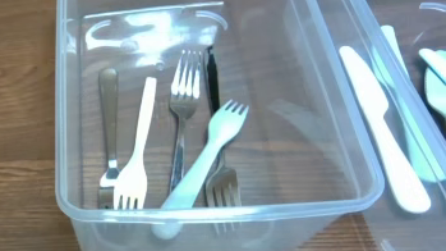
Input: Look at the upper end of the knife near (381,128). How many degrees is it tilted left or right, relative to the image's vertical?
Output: 21 deg left
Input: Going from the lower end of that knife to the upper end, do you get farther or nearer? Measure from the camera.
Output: Farther
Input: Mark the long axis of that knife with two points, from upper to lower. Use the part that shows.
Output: (348,43) and (415,214)
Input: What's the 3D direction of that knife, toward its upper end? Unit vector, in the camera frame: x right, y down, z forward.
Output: x=-0.16, y=-0.77, z=0.62
